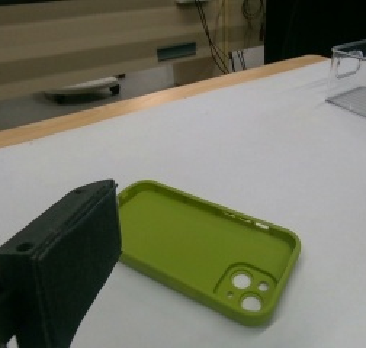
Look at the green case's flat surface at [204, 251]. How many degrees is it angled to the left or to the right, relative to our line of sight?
to the left by 4°
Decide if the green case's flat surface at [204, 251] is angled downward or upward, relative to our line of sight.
upward
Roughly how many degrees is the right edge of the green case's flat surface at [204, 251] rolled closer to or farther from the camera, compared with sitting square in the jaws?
0°
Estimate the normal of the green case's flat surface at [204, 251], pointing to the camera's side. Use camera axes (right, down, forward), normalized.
[-0.08, -0.81, -0.59]
